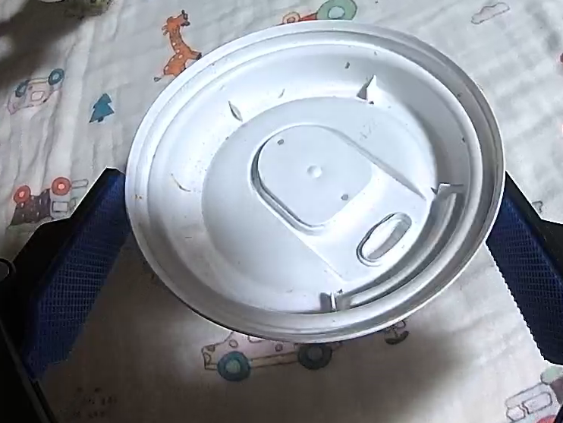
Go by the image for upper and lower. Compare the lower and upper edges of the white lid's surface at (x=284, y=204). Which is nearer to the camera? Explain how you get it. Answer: Normal (right, down, forward): (-0.09, -0.33, -0.94)
Result: The lower edge.
